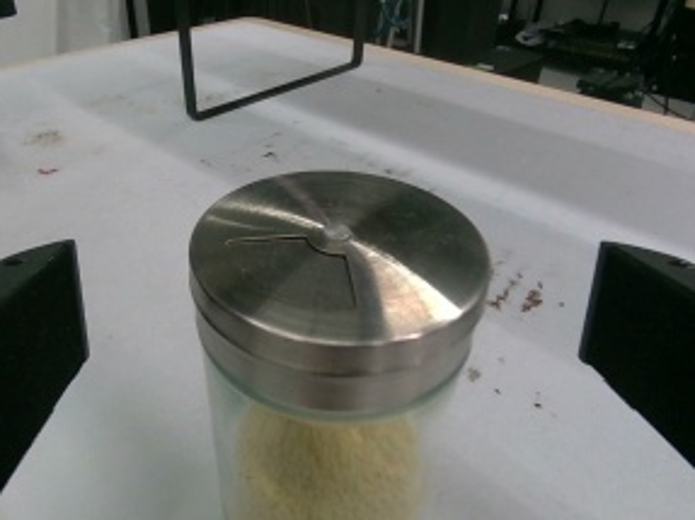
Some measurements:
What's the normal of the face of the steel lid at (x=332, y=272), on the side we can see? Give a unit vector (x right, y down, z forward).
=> (0.05, -0.77, -0.64)
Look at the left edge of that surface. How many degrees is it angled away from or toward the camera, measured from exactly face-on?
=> 3 degrees toward
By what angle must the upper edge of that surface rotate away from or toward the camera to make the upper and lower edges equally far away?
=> Turn it 49 degrees toward the camera
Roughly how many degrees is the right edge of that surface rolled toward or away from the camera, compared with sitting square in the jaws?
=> 2 degrees toward
